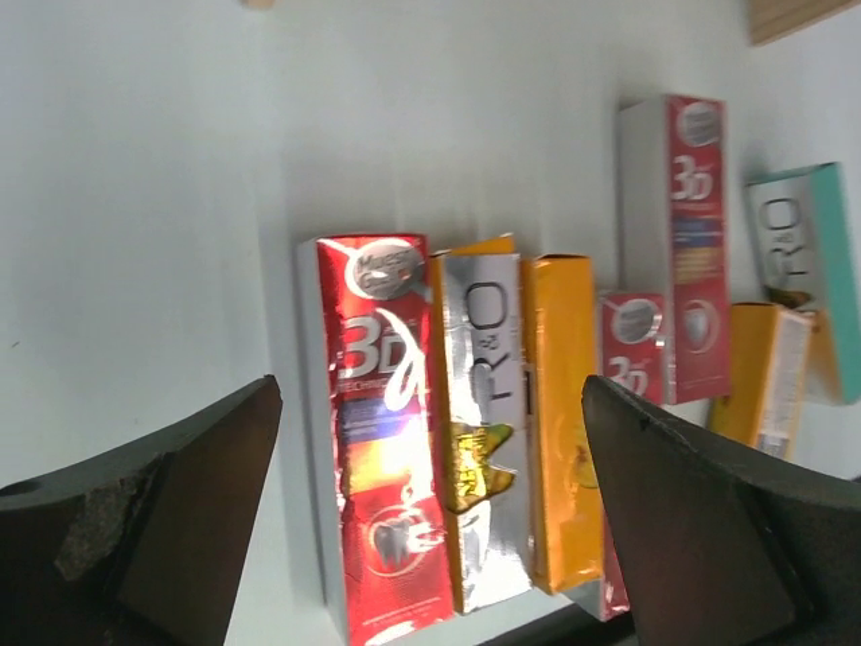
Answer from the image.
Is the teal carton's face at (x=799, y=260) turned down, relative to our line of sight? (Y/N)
Y
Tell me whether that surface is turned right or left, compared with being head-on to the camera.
Left.
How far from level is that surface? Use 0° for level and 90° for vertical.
89°.
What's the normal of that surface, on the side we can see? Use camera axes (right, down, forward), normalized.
(-0.86, 0.34, -0.39)
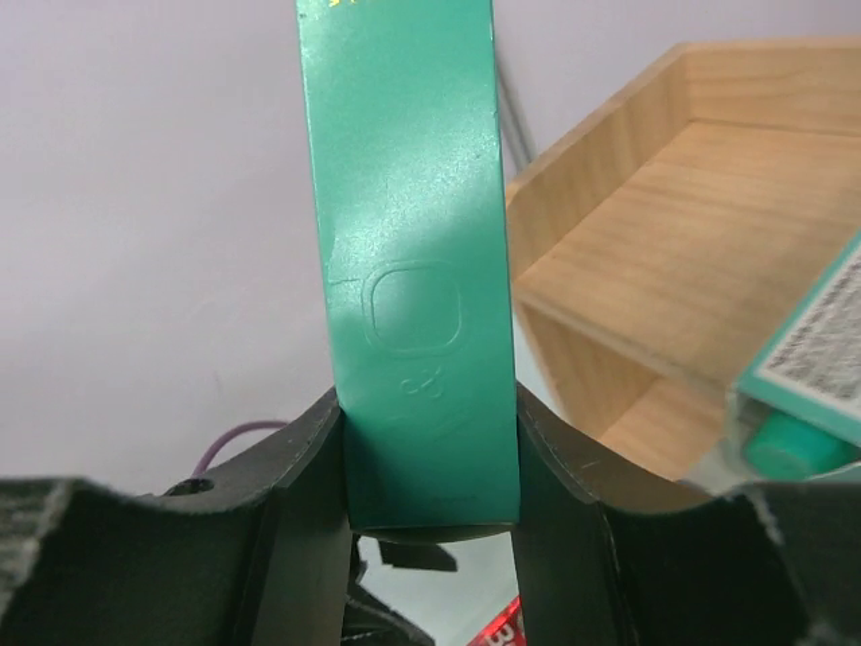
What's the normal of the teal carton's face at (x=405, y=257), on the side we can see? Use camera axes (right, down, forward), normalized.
(-0.02, 0.10, -1.00)
